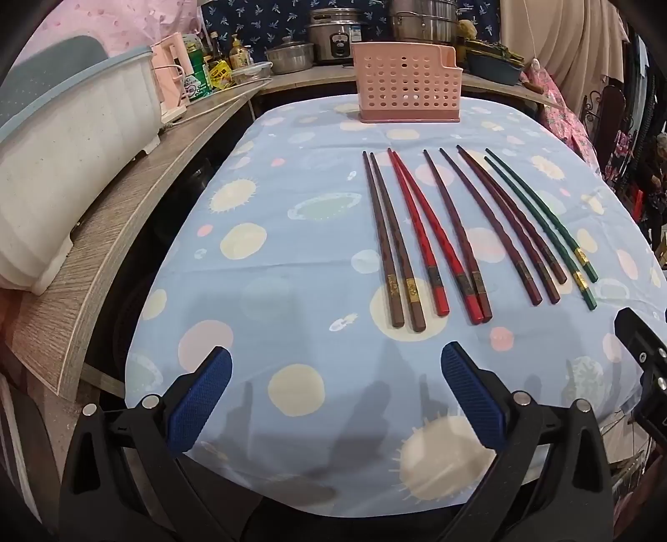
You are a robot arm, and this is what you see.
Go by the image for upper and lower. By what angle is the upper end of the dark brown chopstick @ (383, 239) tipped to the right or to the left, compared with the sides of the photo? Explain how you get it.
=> Ends: upper (363, 151); lower (399, 327)
Result: Left by 11 degrees
